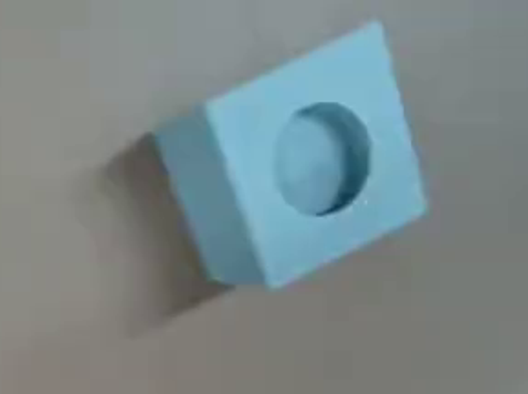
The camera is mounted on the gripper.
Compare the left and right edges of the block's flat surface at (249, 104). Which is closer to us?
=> Left
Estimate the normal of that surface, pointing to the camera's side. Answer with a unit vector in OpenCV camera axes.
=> (0.41, -0.06, -0.91)
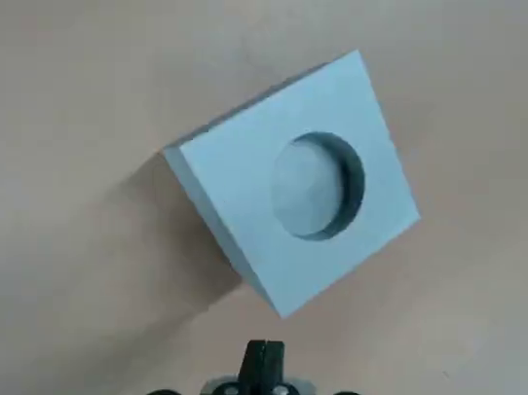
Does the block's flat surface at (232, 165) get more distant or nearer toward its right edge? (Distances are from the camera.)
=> More distant
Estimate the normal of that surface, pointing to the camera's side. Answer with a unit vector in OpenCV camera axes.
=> (0.32, 0.08, -0.95)
